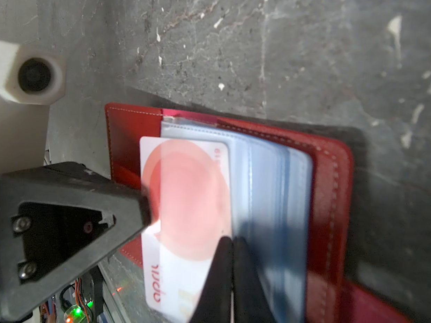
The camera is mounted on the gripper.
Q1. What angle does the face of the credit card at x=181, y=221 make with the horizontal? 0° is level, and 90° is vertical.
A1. 14 degrees

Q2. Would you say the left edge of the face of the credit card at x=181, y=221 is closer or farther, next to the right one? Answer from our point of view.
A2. Farther

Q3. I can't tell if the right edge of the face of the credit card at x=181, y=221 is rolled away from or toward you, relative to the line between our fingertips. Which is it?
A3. Toward me

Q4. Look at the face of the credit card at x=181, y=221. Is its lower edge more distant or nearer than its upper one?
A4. More distant

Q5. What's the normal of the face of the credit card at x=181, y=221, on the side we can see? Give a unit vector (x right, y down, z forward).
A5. [-0.58, 0.21, -0.79]

